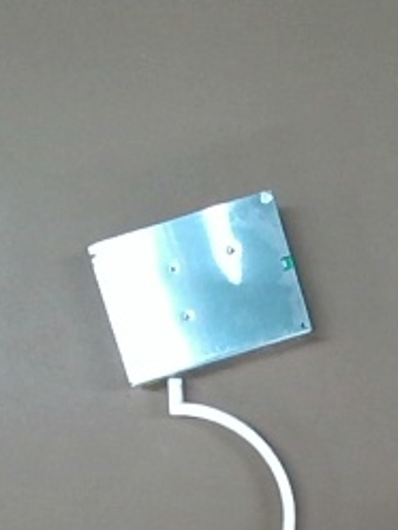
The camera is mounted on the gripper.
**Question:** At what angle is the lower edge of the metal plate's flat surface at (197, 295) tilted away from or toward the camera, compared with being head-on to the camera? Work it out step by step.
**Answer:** Normal (right, down, forward): x=-0.06, y=-0.16, z=-0.98
Result: 7 deg toward

